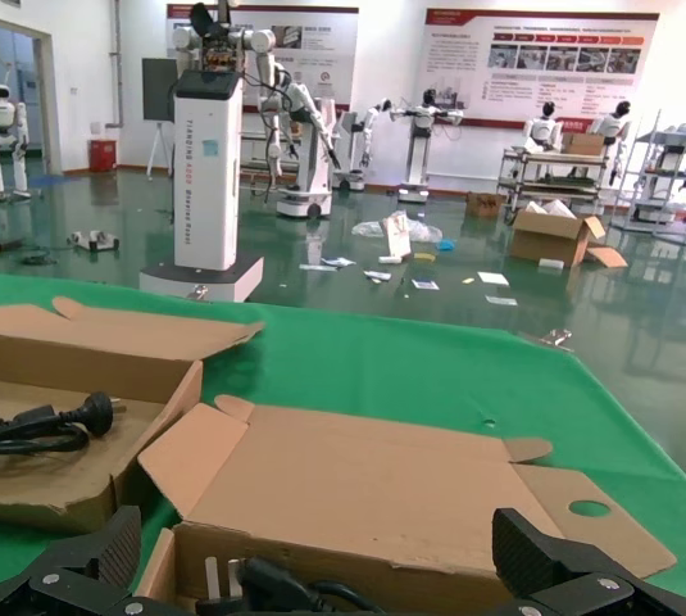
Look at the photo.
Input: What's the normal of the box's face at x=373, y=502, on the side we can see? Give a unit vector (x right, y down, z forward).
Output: (0.09, -0.99, -0.14)
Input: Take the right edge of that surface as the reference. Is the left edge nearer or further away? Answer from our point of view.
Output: nearer
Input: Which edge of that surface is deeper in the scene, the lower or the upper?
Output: upper
